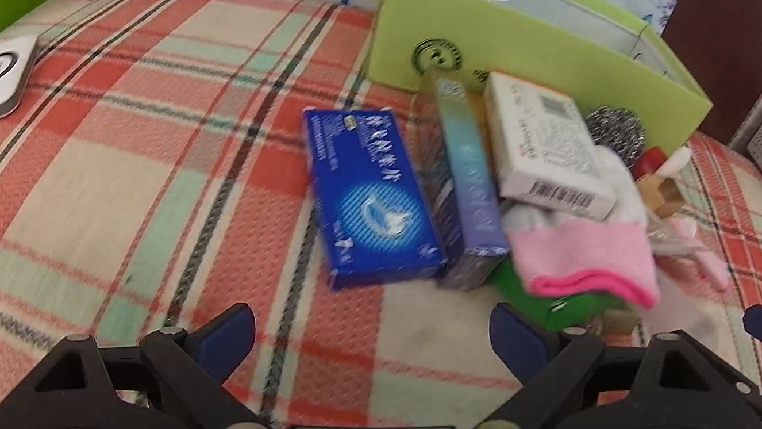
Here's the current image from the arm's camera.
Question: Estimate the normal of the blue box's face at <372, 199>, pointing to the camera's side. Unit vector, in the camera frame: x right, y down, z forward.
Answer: x=0.22, y=-0.58, z=-0.78

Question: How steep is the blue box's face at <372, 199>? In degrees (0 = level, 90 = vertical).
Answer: 2°

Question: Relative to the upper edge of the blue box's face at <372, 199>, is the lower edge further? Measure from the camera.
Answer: No

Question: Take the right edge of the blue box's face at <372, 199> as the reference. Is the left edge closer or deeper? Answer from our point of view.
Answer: Closer

